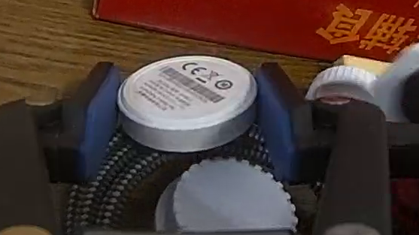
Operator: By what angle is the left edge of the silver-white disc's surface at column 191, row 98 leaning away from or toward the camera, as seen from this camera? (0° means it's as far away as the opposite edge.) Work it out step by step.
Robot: Normal (right, down, forward): x=-0.01, y=-0.81, z=-0.58
Result: 2 degrees away
